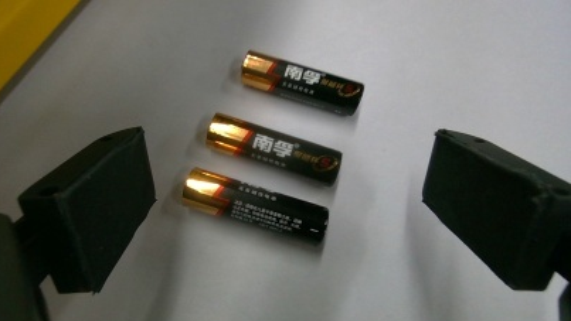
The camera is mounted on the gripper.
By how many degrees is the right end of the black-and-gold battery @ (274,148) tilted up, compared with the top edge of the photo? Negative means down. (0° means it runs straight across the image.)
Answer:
-17
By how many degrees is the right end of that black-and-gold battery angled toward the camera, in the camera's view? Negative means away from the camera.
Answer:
6
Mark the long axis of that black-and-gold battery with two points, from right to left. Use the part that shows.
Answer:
(339,169) and (208,128)
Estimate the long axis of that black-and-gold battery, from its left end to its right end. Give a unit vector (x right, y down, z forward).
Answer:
x=0.95, y=0.30, z=-0.06
